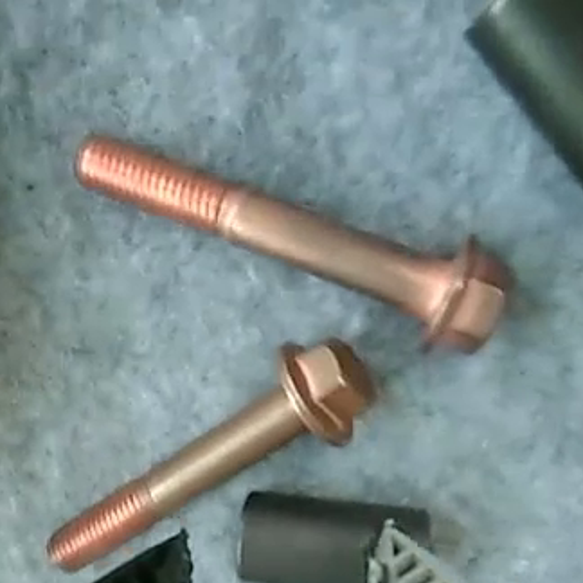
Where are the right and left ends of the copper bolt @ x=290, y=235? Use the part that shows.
x=500, y=314 and x=78, y=153

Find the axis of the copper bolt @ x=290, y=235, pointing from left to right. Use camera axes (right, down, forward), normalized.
x=0.92, y=0.36, z=-0.13

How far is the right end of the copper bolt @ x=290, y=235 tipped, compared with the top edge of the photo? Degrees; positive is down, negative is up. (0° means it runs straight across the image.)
21

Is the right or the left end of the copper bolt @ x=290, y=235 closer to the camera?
the right end

